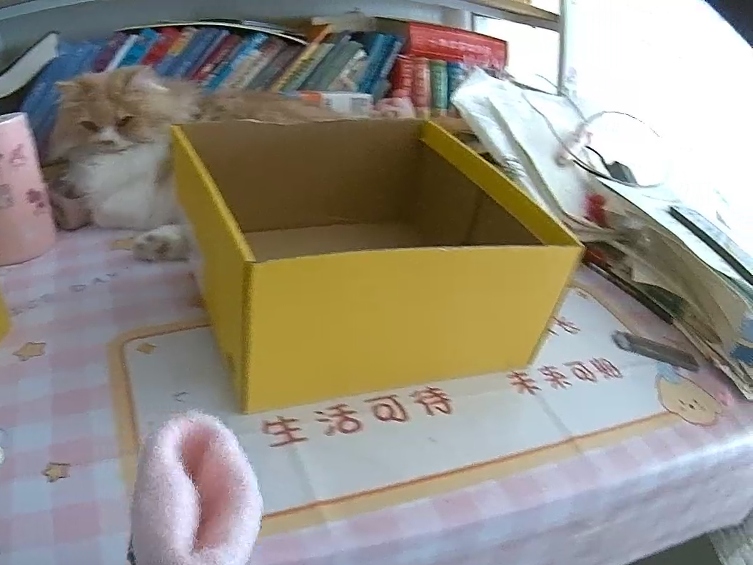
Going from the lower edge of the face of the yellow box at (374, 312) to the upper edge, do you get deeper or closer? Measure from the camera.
closer

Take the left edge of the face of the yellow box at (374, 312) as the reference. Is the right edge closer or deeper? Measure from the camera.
deeper

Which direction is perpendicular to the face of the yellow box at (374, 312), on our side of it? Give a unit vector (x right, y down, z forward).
[0.41, 0.61, -0.68]

